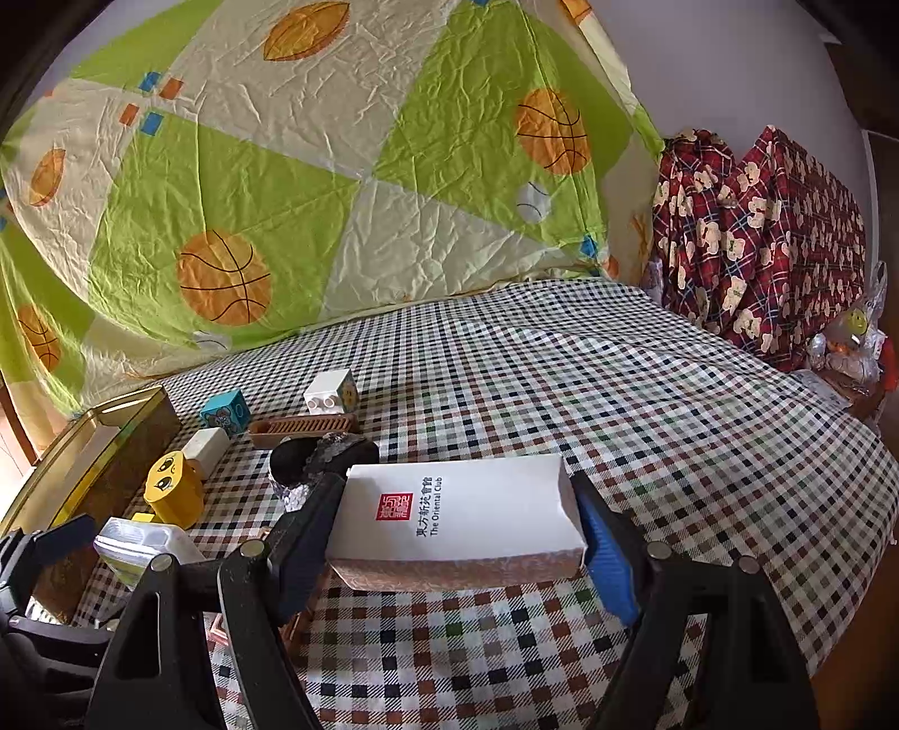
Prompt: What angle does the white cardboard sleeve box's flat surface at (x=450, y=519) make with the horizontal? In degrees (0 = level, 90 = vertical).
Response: 5 degrees

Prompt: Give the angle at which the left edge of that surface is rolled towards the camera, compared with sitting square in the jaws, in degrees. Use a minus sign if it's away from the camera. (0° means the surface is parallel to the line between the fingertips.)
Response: -8

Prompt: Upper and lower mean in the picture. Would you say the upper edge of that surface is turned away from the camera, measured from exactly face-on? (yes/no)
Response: yes

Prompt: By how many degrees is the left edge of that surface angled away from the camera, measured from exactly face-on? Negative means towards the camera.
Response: 10

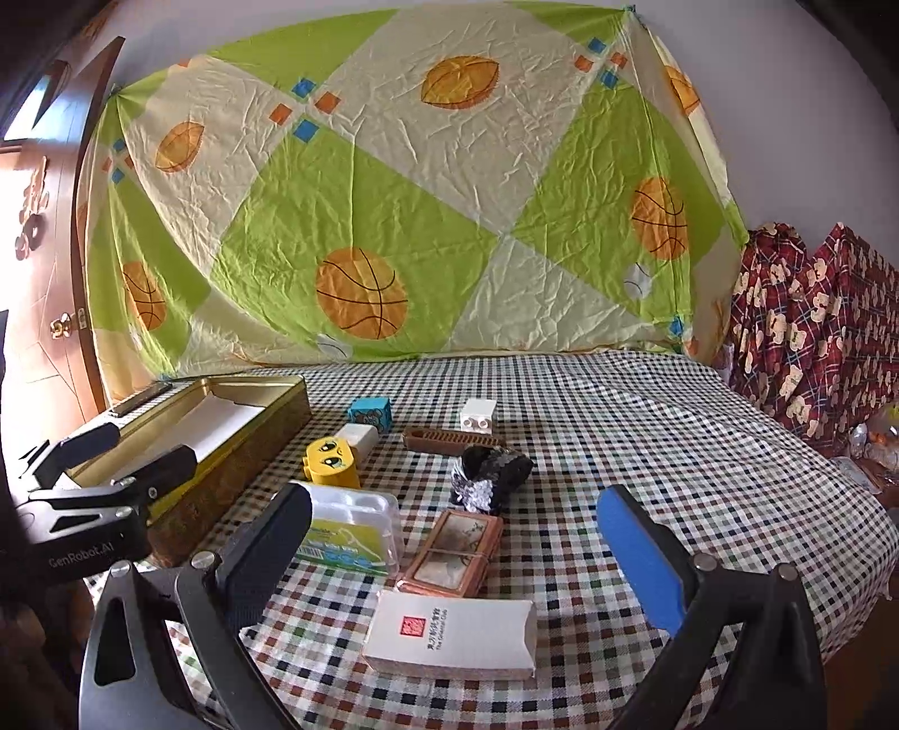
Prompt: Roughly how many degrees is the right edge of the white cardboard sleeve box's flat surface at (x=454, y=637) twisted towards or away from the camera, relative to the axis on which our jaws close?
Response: towards by 2 degrees

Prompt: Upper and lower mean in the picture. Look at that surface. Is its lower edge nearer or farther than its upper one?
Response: nearer

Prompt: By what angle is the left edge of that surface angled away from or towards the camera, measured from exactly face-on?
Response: away by 2 degrees

